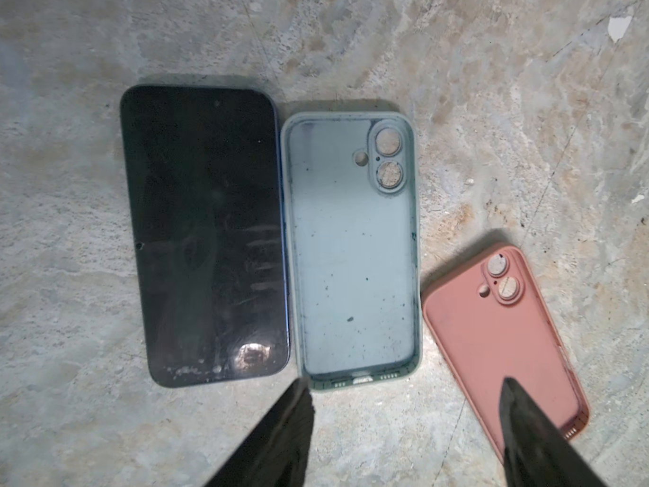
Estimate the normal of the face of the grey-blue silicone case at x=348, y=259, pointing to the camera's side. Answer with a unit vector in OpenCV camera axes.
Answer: [-0.04, 0.20, -0.98]
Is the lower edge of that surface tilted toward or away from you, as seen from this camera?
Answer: away from me
